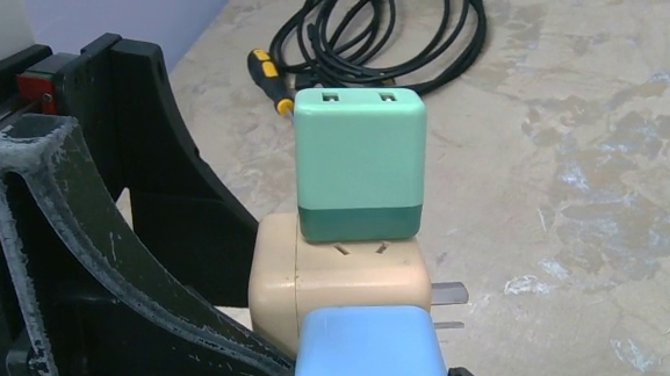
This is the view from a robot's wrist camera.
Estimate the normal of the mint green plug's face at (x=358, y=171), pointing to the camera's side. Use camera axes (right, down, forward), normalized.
[0.00, 0.30, -0.95]

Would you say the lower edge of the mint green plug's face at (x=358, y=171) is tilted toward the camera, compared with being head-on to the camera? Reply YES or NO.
NO

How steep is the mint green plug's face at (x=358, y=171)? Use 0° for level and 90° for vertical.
61°

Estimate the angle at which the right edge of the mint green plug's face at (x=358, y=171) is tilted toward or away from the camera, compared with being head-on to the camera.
away from the camera by 3°

